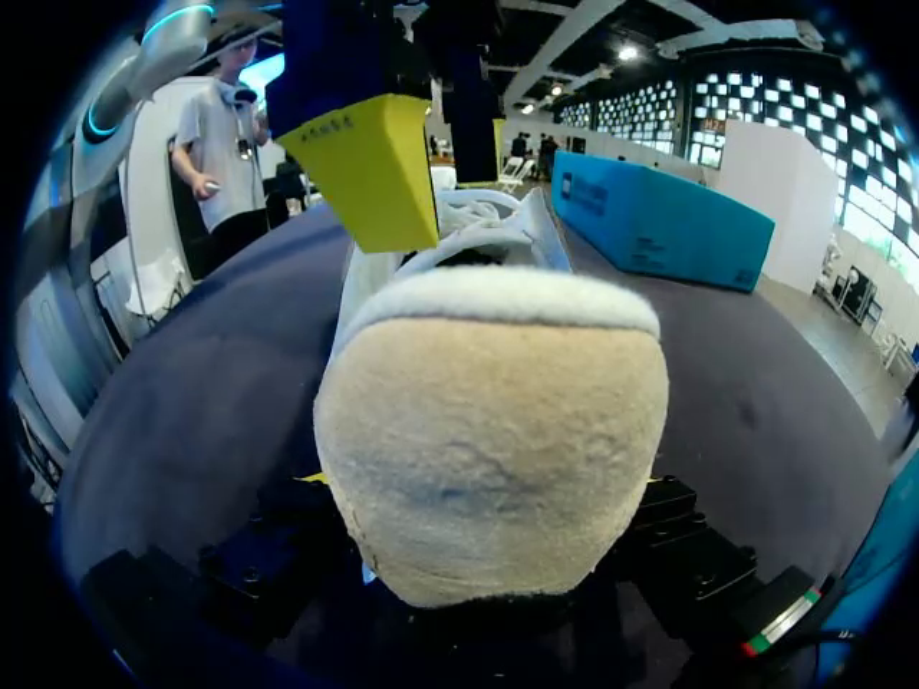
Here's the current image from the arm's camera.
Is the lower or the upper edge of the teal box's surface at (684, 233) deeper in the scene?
The lower edge

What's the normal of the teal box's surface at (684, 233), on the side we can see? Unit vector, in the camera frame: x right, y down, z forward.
[-0.01, 0.62, -0.78]

